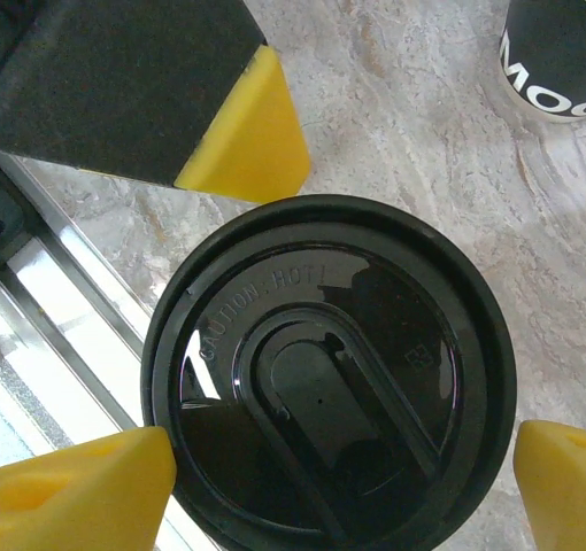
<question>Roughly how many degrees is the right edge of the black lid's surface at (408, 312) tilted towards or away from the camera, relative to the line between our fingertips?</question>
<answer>1 degree towards</answer>
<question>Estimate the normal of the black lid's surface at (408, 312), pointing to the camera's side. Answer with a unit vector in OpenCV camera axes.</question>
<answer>x=-0.12, y=-0.18, z=-0.98</answer>
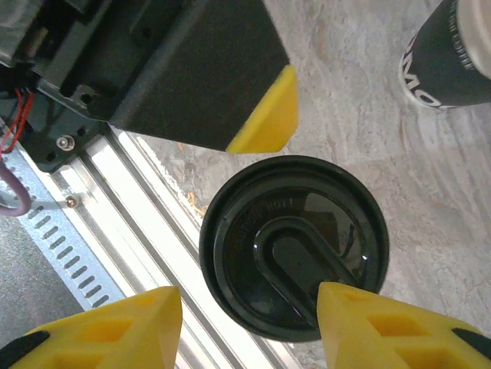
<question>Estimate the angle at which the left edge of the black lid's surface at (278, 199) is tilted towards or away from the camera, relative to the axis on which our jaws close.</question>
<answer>2 degrees away</answer>
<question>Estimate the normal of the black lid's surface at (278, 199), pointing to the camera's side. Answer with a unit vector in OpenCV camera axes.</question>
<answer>x=-0.04, y=-0.02, z=-1.00</answer>
